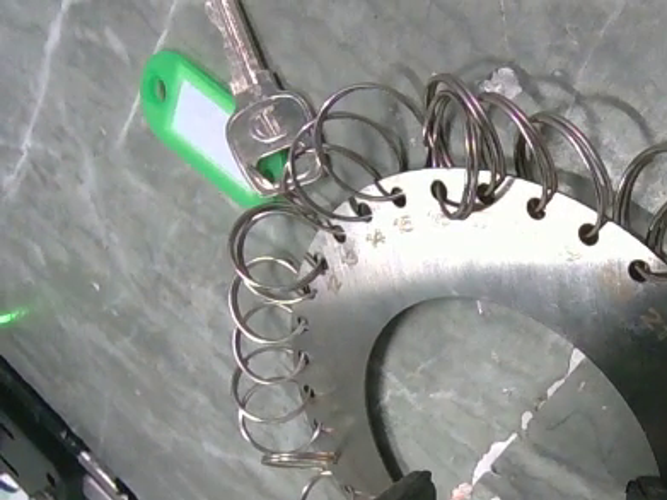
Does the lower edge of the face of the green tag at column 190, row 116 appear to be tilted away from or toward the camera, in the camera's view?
Away from the camera.
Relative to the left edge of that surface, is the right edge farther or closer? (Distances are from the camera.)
Closer.
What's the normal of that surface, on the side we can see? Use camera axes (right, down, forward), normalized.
x=-0.70, y=0.25, z=-0.67
